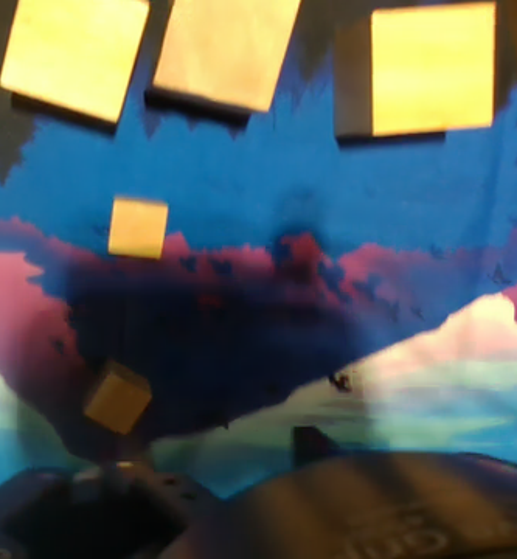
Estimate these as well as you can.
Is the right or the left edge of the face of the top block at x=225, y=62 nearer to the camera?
The left edge.
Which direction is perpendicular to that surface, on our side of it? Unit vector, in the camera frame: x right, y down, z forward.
x=0.23, y=0.19, z=-0.95
